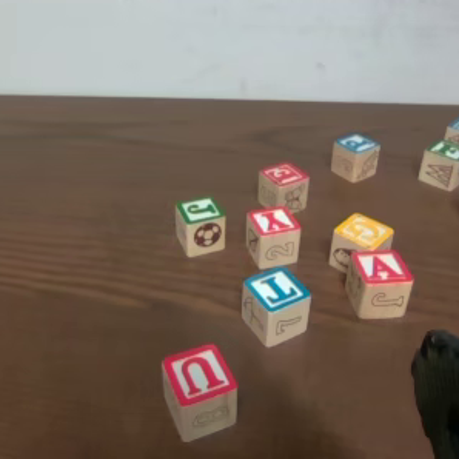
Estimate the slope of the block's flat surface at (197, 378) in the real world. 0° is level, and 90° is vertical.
1°.
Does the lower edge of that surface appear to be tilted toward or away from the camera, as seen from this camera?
Toward.
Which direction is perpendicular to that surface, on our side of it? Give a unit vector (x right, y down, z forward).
[0.03, -0.80, -0.60]
